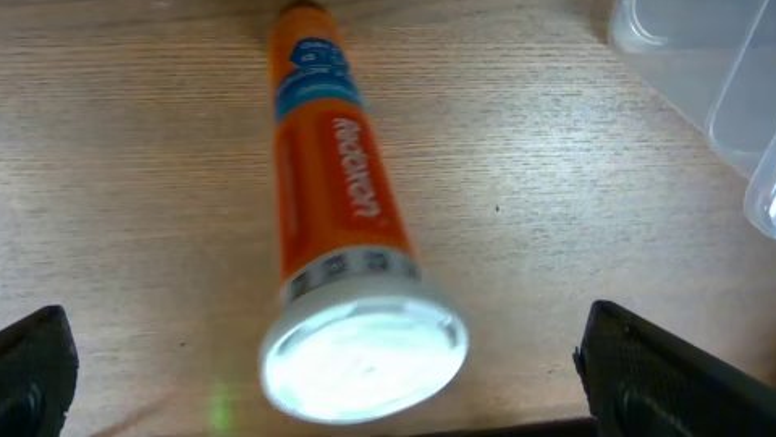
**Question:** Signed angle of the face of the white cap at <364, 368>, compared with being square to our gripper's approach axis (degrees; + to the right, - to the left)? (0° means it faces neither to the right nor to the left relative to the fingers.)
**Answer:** 8

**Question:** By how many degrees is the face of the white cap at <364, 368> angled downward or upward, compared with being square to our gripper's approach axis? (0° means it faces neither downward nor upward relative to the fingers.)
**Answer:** 4 degrees down.

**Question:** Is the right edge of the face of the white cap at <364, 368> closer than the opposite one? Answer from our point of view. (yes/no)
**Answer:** No.

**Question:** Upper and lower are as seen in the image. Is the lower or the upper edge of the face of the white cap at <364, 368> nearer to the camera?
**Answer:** Upper.

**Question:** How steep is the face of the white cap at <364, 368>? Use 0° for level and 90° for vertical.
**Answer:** 4 degrees.

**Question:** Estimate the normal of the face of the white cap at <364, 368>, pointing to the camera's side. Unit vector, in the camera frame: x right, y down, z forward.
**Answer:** x=0.23, y=0.60, z=-0.76

